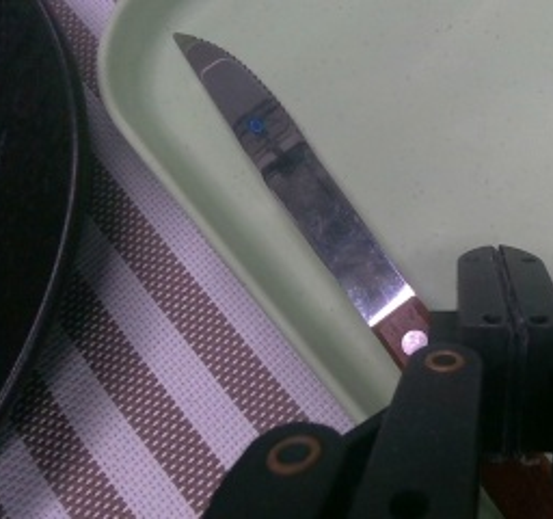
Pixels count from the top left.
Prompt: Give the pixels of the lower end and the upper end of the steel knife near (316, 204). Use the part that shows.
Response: (420, 352) and (192, 25)

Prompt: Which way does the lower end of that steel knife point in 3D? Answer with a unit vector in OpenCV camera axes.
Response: [0.48, 0.78, -0.41]

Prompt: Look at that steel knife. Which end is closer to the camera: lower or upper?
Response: Lower.

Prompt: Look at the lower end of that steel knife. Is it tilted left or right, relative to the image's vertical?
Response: Right.

